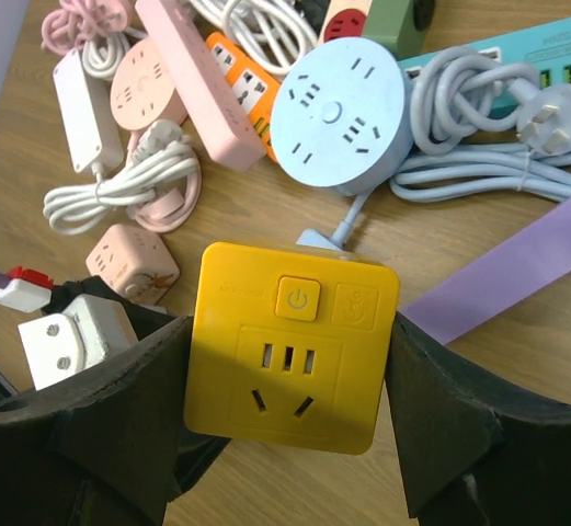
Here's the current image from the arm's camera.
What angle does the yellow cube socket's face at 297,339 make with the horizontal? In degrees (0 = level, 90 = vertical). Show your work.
Normal (right, down, forward): x=-0.04, y=0.03, z=-1.00
Up: x=-0.52, y=-0.12, z=-0.84
Result: 31 degrees.
